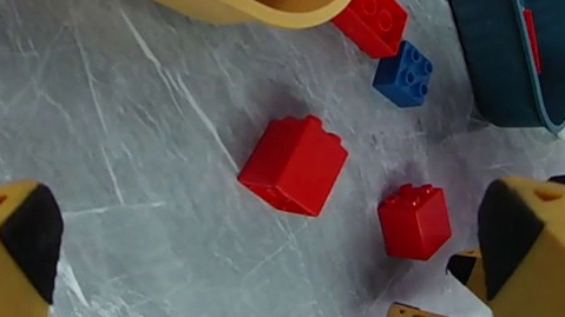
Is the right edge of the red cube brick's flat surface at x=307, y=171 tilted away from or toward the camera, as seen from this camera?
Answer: Away.
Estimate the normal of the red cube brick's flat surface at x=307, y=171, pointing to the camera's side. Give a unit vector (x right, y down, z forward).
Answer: x=0.61, y=0.06, z=-0.79
